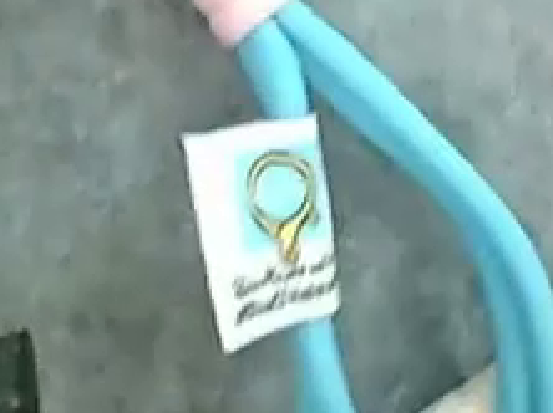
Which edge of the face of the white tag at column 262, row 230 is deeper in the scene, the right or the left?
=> Right.
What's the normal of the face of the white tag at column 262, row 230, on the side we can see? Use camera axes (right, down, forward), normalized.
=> (0.48, 0.10, -0.87)
